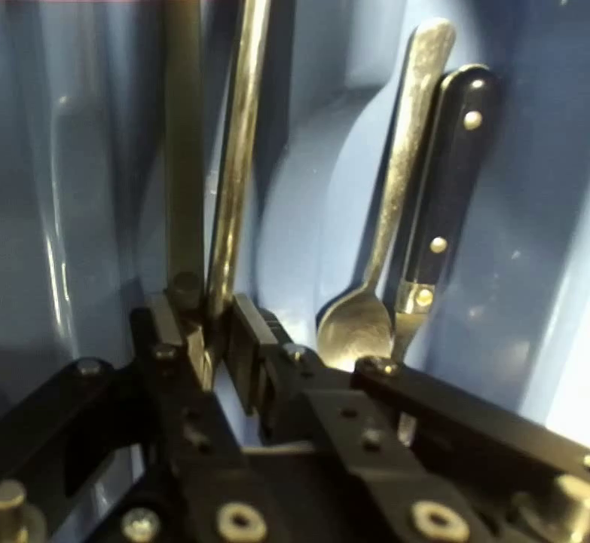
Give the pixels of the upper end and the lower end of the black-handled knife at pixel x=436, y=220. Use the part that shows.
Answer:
x=478, y=64 and x=398, y=360
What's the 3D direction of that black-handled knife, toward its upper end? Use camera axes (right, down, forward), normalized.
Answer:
[0.14, -0.92, -0.37]
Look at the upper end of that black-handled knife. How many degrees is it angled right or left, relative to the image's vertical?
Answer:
right by 15 degrees
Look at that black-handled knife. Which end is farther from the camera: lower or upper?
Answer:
the lower end
